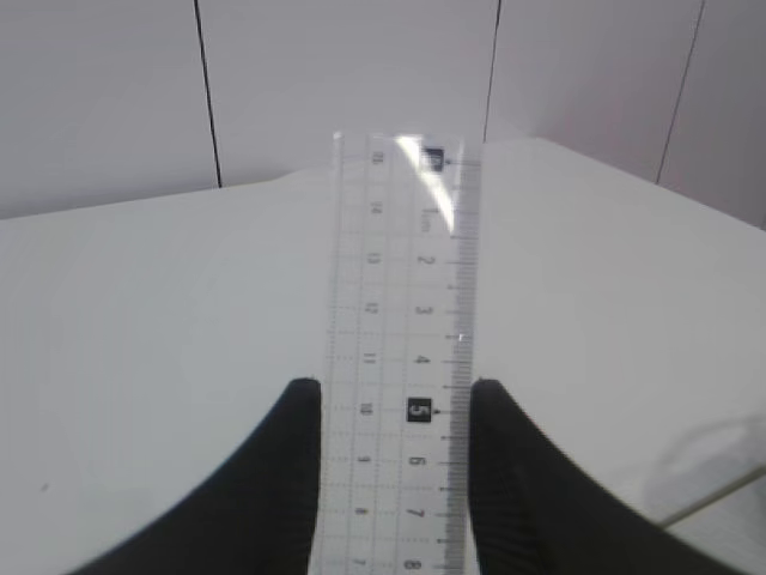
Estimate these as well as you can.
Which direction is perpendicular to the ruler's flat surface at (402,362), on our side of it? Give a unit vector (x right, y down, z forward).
x=0.00, y=0.06, z=-1.00

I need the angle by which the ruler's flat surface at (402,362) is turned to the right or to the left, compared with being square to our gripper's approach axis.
0 degrees.

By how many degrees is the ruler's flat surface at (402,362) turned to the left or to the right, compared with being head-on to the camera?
To the right by 2 degrees.

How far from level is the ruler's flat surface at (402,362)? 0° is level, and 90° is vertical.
62 degrees.

